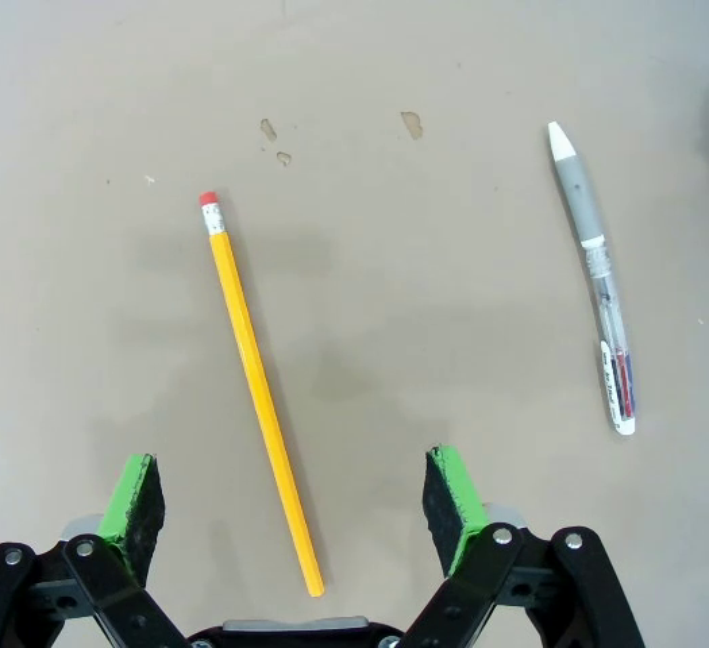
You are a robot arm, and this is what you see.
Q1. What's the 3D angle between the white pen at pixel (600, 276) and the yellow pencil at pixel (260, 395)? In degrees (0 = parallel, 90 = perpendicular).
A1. 4 degrees

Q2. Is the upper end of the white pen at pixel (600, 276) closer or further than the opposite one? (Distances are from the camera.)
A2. closer

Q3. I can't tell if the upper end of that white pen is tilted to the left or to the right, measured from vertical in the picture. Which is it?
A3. left

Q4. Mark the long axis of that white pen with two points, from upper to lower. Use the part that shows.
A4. (554, 121) and (624, 435)

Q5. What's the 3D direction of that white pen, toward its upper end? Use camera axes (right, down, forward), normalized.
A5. [-0.30, -0.94, -0.15]

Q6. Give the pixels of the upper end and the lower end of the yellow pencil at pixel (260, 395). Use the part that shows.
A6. (206, 192) and (318, 596)

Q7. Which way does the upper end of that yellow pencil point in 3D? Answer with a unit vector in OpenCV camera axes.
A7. [-0.24, -0.96, -0.13]

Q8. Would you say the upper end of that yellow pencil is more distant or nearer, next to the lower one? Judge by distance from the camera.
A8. nearer

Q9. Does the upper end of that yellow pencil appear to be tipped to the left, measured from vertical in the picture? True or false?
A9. true

